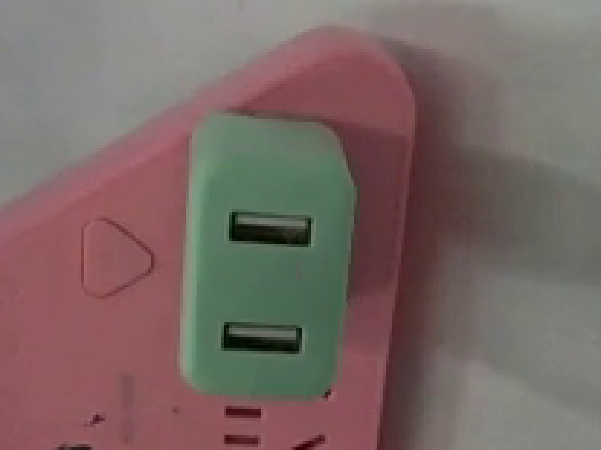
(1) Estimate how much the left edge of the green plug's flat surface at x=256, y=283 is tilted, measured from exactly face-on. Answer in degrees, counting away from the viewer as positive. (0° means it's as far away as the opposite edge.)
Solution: -2
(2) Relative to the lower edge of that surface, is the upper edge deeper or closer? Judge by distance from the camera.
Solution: Closer
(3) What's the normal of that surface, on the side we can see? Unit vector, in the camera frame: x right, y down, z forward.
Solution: x=0.07, y=0.24, z=-0.97
